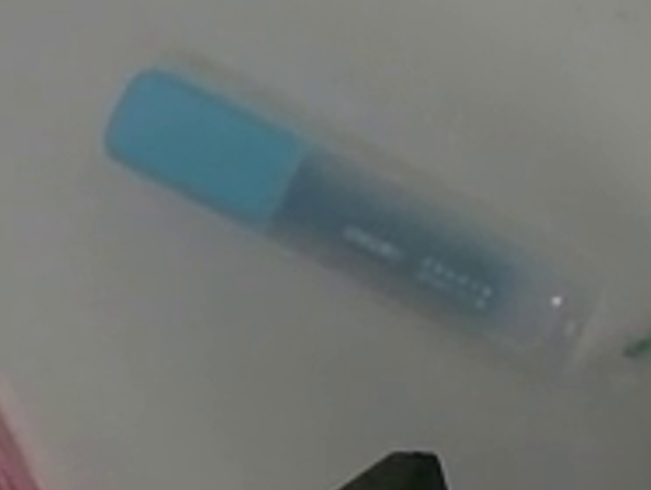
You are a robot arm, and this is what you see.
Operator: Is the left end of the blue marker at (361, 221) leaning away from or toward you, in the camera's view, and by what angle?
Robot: 14 degrees away from me.
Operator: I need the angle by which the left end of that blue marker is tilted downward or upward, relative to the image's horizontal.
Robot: 26 degrees upward.
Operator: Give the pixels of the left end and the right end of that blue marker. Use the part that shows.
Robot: (116, 104) and (585, 328)
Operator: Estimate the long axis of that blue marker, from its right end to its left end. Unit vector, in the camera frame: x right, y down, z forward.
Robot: [-0.87, -0.43, 0.24]
